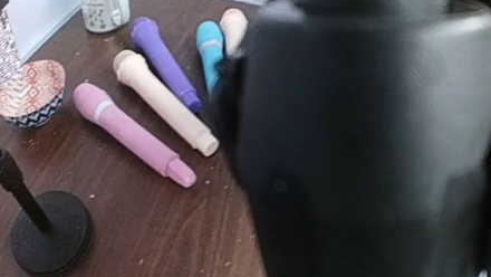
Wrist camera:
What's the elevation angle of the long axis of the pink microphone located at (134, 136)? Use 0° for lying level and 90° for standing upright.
5 deg.
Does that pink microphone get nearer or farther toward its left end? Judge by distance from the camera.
Farther.
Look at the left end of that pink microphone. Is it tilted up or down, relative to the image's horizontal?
Up.
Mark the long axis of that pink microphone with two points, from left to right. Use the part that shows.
(76, 87) and (194, 183)
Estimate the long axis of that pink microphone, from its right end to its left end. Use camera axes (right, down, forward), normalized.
x=-0.79, y=-0.53, z=0.30
